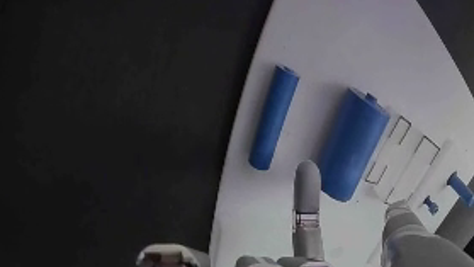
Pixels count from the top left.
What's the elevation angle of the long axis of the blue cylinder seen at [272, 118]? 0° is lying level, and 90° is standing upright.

2°

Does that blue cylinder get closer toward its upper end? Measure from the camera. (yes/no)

yes

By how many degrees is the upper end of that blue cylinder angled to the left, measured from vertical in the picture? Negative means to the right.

-17

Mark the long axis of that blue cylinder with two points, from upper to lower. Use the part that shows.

[289, 68] and [257, 169]

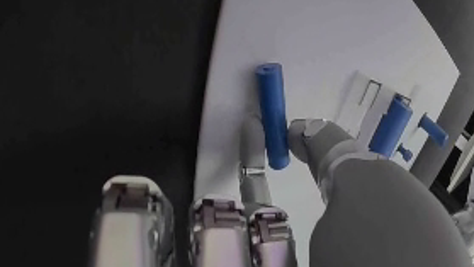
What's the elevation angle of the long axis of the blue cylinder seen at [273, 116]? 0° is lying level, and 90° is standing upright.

11°

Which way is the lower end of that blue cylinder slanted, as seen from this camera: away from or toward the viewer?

away

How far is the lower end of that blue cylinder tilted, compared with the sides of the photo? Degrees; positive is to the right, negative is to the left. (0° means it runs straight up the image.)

6

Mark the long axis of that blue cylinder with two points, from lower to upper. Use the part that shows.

[279, 169] and [267, 63]

